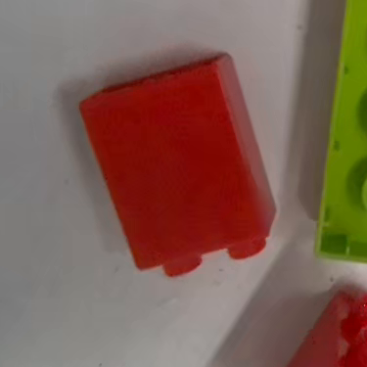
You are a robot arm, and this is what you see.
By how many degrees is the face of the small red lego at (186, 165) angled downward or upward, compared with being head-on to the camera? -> 18° downward.
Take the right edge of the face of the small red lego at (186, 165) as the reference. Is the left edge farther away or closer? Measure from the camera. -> Farther away.
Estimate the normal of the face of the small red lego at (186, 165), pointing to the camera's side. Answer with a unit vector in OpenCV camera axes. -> [-0.26, 0.33, -0.91]
